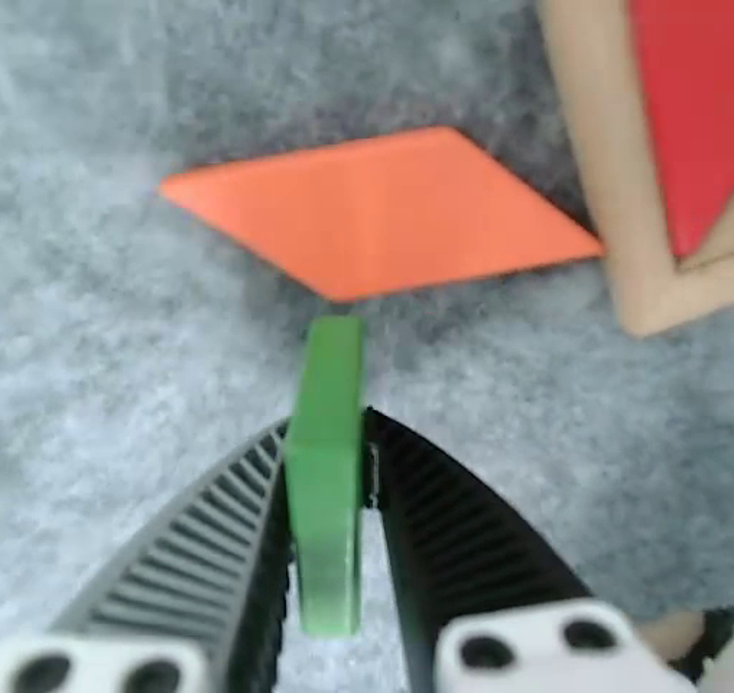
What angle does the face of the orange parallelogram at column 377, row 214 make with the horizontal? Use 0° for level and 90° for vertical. 2°
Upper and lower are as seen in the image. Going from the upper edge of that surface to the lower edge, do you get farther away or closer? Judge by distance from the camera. farther away
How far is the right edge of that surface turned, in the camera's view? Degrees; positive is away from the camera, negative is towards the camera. 0
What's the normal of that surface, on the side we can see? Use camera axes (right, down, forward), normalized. (-0.01, 0.49, -0.87)
